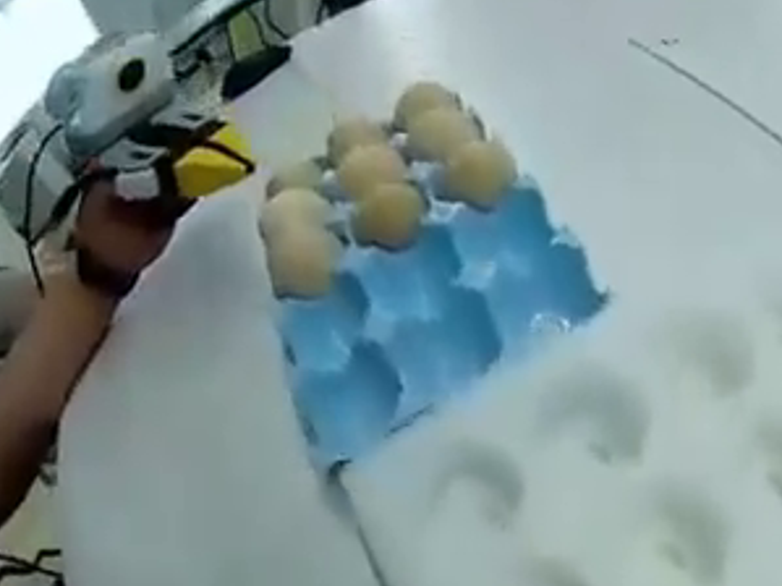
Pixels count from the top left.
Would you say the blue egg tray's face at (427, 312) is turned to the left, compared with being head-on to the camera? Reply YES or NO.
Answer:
YES
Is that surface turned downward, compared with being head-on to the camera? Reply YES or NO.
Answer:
NO
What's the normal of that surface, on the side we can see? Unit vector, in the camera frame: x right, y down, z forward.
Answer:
(-0.37, -0.63, -0.68)
